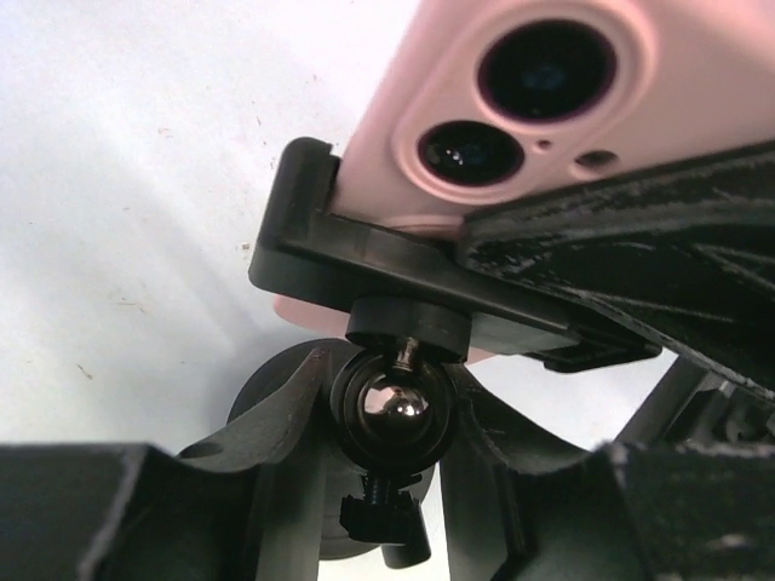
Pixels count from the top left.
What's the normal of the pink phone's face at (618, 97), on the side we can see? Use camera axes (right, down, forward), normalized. (-0.19, 0.85, -0.48)
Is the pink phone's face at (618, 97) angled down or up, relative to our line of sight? down
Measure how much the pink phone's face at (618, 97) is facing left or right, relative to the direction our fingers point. left by 11°
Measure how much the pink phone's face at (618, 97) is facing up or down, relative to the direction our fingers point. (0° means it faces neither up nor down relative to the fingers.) down by 10°
